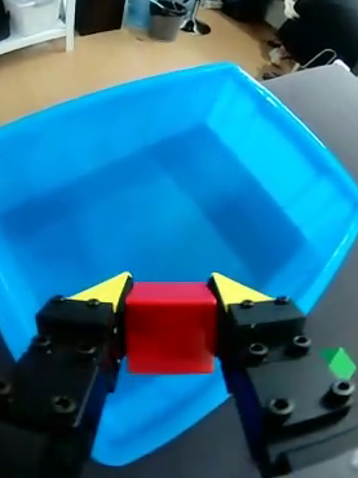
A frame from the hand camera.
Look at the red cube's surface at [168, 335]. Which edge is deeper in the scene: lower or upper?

The lower edge

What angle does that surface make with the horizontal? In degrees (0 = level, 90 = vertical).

30°

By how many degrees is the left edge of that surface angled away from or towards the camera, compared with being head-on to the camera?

0°

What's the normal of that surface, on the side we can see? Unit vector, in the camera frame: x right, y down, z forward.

x=0.03, y=0.10, z=-0.99

